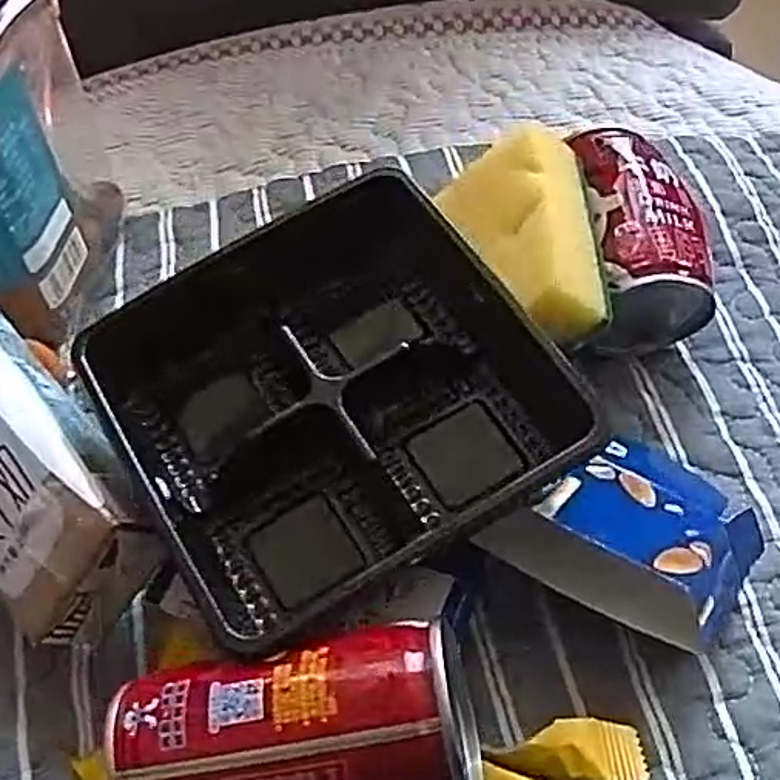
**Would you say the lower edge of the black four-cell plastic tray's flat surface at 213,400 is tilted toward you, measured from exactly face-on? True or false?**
true

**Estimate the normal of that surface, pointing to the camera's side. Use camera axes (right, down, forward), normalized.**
[-0.16, -0.48, -0.86]

